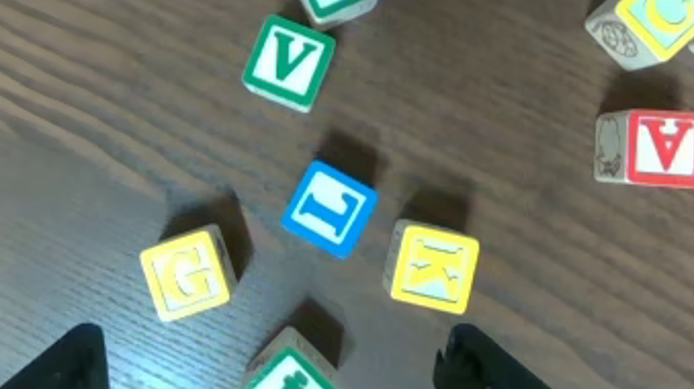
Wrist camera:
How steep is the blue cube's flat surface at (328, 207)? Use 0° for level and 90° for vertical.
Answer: 1°
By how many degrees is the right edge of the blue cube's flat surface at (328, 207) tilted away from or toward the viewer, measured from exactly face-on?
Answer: away from the viewer by 2°
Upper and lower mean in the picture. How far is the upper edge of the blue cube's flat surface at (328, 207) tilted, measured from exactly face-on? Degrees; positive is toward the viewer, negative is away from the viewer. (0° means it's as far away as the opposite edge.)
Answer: 3
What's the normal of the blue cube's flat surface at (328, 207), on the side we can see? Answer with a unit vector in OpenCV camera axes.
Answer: x=0.07, y=0.03, z=-1.00
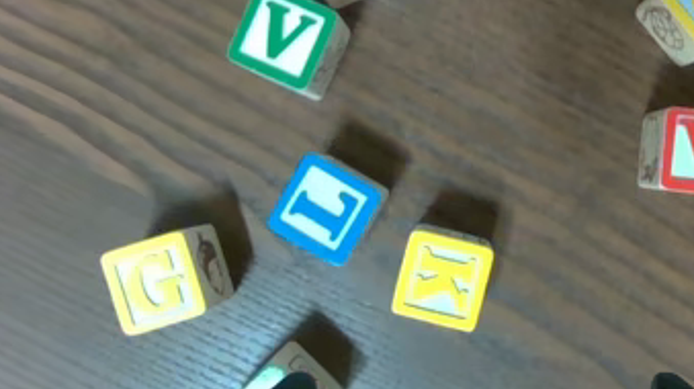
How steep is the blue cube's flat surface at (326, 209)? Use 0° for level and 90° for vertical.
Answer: 0°
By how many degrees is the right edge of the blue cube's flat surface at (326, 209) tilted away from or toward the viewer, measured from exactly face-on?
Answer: toward the viewer by 11°
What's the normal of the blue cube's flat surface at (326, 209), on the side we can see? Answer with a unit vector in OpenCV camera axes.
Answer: x=-0.16, y=0.02, z=-0.99
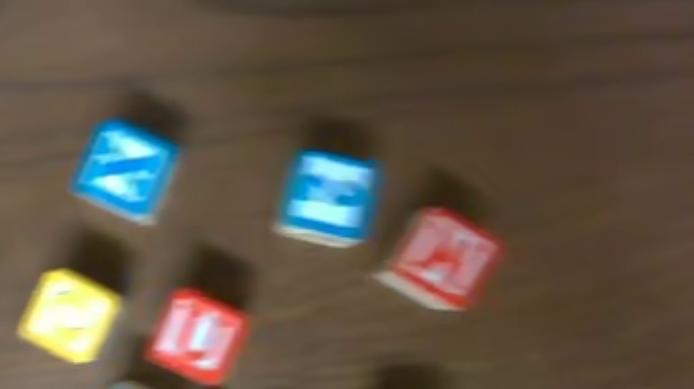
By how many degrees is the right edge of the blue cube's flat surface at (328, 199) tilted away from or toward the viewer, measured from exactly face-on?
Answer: away from the viewer by 9°
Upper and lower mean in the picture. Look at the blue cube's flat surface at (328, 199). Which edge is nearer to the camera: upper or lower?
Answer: the lower edge
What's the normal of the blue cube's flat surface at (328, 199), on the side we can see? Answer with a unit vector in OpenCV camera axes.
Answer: x=0.17, y=-0.15, z=-0.97
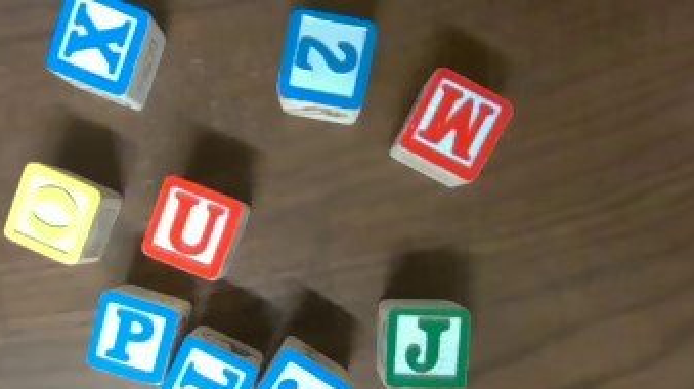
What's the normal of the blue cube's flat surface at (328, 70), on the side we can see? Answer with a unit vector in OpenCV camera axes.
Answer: x=0.04, y=-0.05, z=-1.00
